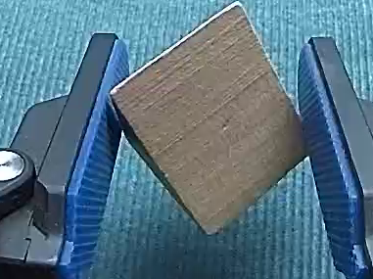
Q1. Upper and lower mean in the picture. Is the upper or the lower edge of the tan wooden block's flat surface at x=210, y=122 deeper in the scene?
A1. The lower edge

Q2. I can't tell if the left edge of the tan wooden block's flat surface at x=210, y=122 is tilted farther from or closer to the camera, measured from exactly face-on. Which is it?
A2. Closer to the camera

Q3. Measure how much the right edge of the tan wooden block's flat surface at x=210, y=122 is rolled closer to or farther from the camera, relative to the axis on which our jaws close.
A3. 20° farther from the camera

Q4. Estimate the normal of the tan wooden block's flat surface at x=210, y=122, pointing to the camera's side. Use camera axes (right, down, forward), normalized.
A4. [0.32, 0.23, -0.92]

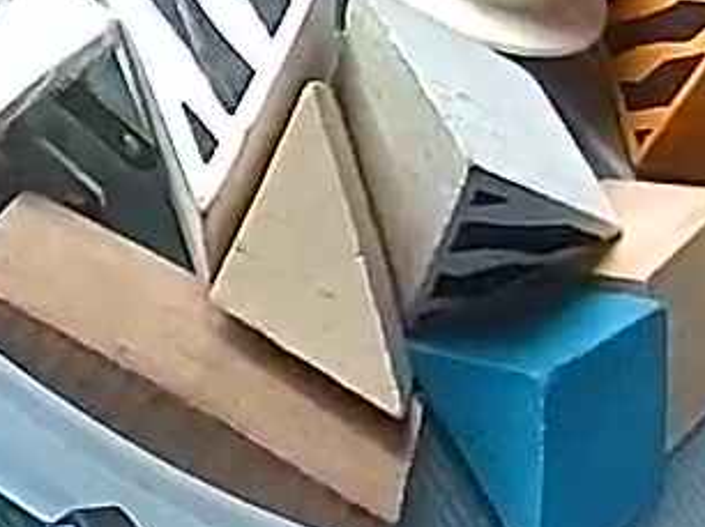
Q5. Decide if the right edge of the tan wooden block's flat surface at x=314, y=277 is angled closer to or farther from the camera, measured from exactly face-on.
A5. Closer to the camera

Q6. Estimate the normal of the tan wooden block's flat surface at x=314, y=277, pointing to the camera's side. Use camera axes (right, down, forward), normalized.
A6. [-0.17, 0.15, -0.97]

